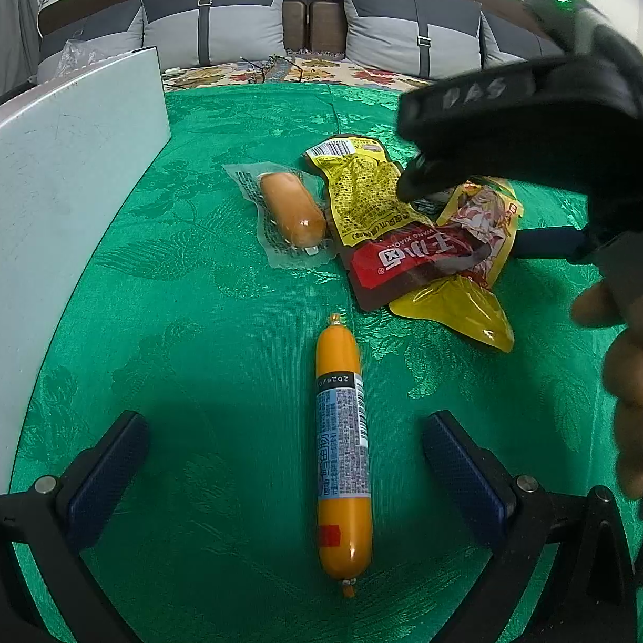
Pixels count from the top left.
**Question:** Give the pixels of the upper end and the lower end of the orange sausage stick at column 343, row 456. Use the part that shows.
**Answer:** column 333, row 313 and column 345, row 597

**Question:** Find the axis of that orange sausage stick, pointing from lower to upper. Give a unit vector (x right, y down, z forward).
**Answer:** x=-0.05, y=-0.83, z=0.56

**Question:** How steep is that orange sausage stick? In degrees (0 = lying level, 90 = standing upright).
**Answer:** 1°

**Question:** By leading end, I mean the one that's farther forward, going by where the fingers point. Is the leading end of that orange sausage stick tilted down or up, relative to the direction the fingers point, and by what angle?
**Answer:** Up by 40°

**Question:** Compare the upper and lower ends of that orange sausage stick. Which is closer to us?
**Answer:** Lower

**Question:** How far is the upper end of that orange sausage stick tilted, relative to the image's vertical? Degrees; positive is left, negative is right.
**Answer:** 2

